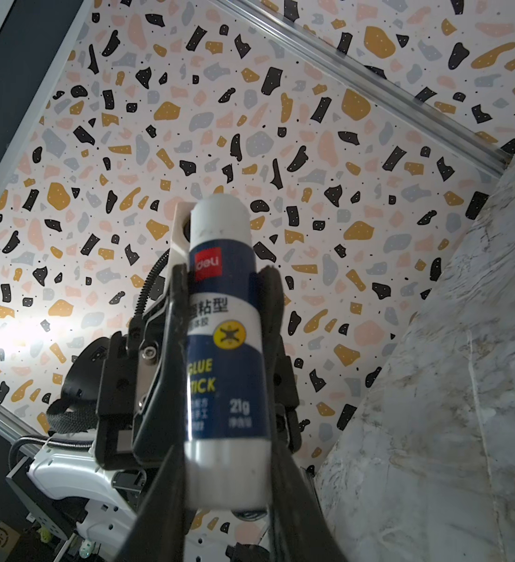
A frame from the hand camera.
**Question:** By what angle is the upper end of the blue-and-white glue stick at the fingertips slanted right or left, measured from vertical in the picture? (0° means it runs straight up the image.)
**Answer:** Left by 2 degrees.

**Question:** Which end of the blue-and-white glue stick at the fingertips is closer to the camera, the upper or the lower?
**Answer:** Lower.

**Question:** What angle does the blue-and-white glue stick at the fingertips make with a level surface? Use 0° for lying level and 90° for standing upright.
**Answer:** 33 degrees.

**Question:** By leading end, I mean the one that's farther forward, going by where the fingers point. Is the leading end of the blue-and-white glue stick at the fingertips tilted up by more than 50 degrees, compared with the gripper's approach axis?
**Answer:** No.

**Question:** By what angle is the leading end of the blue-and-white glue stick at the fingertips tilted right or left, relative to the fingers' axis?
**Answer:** Left by 3 degrees.

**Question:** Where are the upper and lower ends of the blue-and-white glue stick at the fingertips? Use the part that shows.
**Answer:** (x=219, y=194) and (x=231, y=511)

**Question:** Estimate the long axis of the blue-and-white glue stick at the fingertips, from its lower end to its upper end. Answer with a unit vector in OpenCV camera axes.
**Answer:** [-0.08, -0.90, 0.44]

